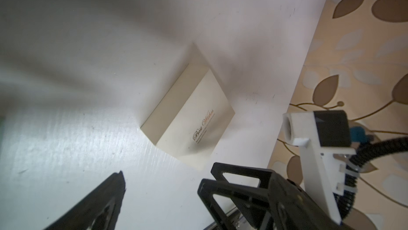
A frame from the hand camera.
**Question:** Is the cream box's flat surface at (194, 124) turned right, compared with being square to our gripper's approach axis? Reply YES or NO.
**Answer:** YES

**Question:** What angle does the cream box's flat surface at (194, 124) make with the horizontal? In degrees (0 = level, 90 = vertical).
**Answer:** 2°.

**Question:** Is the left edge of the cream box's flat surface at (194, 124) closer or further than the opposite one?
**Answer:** Closer.

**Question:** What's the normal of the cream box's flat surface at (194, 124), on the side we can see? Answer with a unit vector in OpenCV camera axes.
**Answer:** (0.72, 0.35, -0.60)

